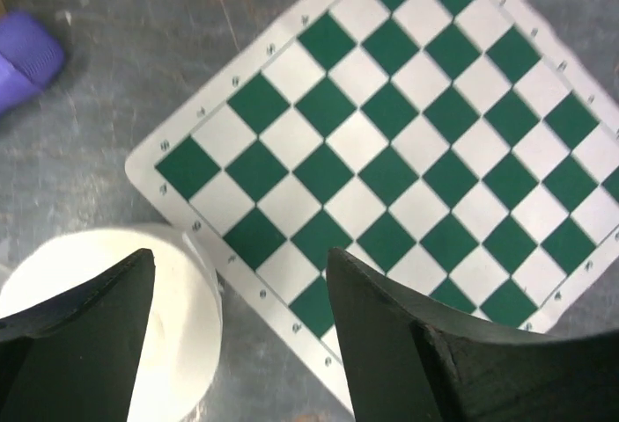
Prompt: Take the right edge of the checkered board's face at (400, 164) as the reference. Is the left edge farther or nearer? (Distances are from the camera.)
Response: Nearer

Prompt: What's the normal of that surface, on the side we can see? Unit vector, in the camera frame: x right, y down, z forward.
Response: (0.24, -0.02, -0.97)

